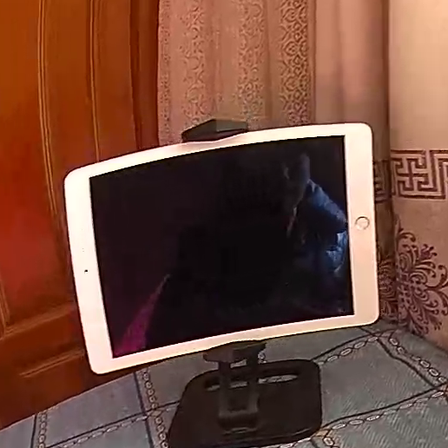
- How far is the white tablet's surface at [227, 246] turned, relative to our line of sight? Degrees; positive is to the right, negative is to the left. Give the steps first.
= Normal (right, down, forward): (-0.05, -0.02, -1.00)
Result: -2
